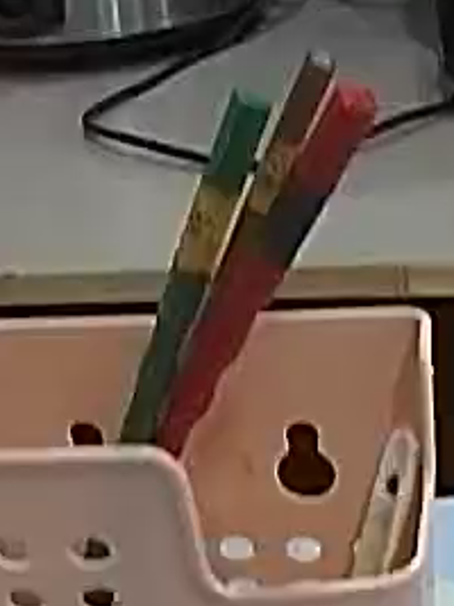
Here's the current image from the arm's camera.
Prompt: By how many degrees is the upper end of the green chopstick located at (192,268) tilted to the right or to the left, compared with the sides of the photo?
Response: To the right by 19°.

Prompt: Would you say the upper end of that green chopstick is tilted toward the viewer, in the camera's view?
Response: Yes.

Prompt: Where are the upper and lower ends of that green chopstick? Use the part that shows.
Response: (255,92) and (132,445)

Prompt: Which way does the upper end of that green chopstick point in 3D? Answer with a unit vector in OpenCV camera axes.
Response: (0.30, -0.80, -0.52)

